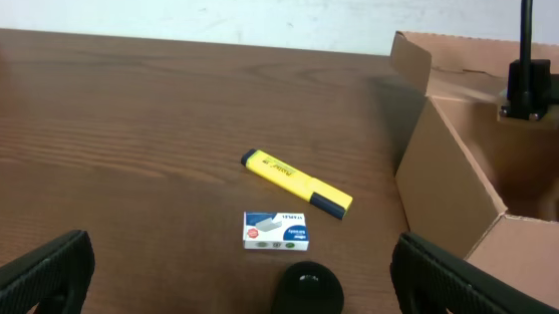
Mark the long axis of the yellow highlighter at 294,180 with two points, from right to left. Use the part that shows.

348,209 and 244,153

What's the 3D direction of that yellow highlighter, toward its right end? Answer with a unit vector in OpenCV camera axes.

(0.84, 0.43, -0.35)

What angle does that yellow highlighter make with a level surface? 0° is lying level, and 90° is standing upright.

0°

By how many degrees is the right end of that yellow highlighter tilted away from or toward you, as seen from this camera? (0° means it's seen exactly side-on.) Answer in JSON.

{"direction": "toward", "degrees": 17}

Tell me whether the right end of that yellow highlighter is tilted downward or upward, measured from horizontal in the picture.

down

